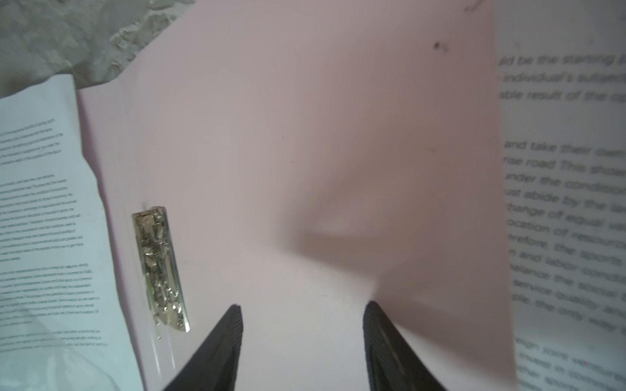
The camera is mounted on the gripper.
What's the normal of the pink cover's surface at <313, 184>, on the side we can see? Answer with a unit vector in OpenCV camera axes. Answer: [-0.31, 0.18, -0.94]
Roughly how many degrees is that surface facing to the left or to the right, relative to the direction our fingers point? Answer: 23° left
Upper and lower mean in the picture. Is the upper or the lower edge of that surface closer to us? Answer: upper
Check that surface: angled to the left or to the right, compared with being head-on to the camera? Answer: left
